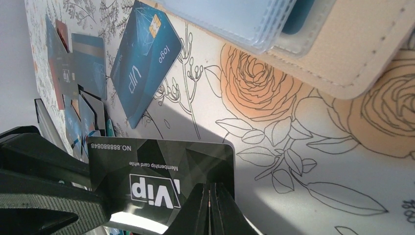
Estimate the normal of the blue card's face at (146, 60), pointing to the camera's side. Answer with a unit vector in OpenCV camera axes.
[-0.71, 0.15, -0.68]
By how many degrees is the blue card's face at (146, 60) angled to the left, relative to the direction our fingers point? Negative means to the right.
44
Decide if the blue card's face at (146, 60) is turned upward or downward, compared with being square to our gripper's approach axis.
upward
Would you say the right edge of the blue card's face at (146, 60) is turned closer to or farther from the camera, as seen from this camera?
closer to the camera
